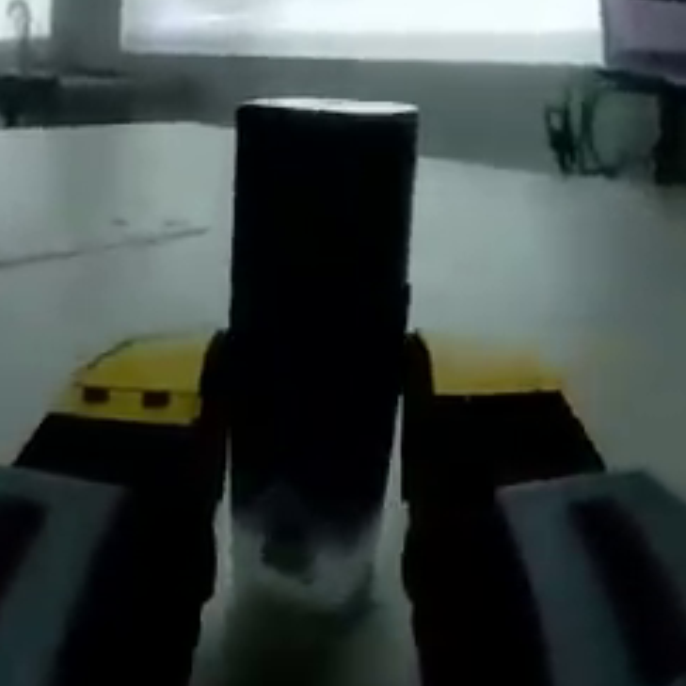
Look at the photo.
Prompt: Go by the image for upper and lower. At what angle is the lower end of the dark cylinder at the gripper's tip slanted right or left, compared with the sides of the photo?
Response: 5 deg left

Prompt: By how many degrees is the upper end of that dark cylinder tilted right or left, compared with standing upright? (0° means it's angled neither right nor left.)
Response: 1 deg right

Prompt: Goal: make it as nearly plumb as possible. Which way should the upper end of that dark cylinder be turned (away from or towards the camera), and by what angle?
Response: Turn it 1 deg towards the camera

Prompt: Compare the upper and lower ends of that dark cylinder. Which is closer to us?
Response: The upper end

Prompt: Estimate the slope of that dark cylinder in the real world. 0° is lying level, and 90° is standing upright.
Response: 88 deg

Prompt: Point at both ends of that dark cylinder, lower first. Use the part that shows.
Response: column 297, row 562 and column 338, row 102

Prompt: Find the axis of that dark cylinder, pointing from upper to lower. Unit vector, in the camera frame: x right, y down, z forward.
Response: (-0.08, 0.90, 0.43)

